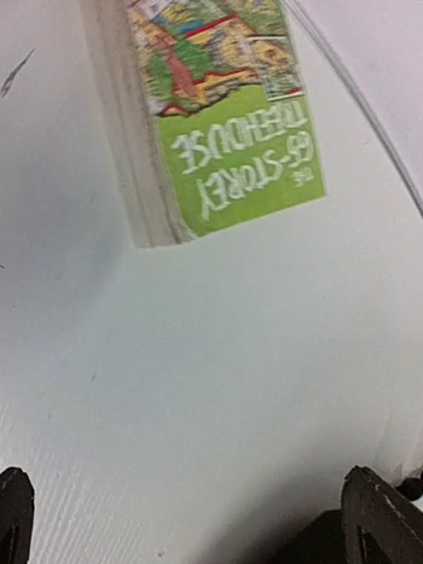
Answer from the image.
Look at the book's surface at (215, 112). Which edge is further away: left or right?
The right edge.
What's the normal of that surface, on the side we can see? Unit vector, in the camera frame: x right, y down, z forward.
x=0.71, y=0.02, z=-0.71
